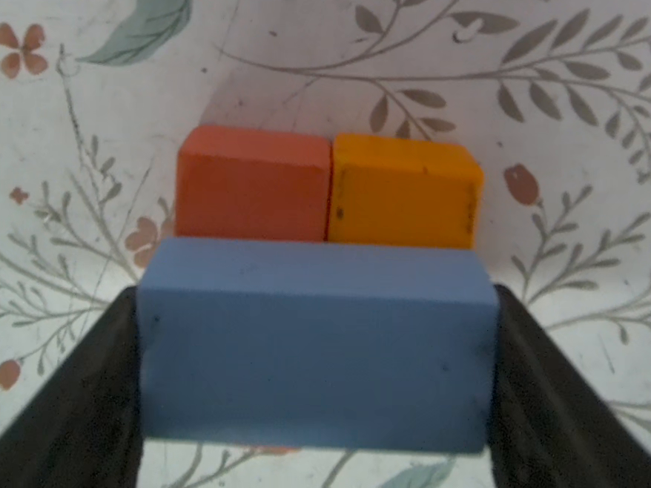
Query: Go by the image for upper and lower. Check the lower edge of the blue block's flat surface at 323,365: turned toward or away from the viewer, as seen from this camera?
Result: away from the viewer
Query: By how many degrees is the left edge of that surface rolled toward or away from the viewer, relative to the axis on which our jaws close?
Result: 0 degrees
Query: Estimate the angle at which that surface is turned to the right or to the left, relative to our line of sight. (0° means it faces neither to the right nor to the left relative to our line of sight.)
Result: 1 degree to the right
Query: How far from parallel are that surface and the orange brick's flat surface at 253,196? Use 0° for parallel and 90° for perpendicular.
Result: 1 degree
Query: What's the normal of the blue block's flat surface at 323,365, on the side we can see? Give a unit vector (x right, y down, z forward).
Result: [0.02, 0.48, -0.88]
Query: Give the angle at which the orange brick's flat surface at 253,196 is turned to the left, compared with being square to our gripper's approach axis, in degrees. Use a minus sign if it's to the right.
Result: 1
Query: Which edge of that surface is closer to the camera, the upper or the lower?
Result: the upper edge
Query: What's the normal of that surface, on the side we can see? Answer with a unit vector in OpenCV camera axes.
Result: [0.01, 0.48, -0.88]
